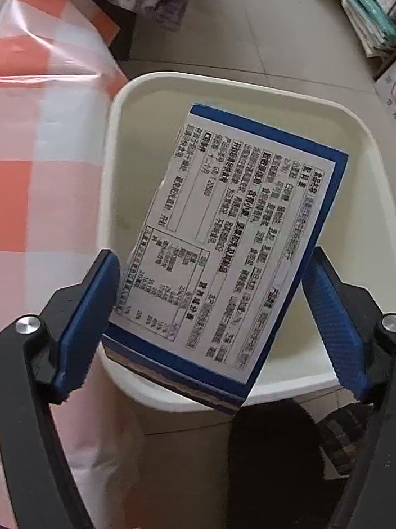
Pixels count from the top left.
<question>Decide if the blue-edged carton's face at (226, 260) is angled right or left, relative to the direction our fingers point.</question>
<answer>left</answer>
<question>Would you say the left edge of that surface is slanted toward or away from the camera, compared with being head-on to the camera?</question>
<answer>away from the camera</answer>
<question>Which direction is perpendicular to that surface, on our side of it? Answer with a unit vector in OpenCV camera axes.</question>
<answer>x=-0.25, y=0.02, z=-0.97</answer>
